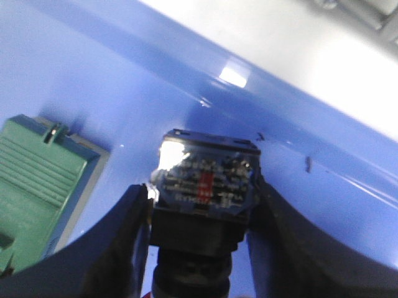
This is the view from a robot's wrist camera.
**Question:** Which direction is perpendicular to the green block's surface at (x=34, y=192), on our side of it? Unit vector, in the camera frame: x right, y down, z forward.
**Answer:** (-0.04, 0.14, -0.99)

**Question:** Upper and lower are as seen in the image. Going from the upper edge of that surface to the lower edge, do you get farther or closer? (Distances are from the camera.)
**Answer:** Farther.

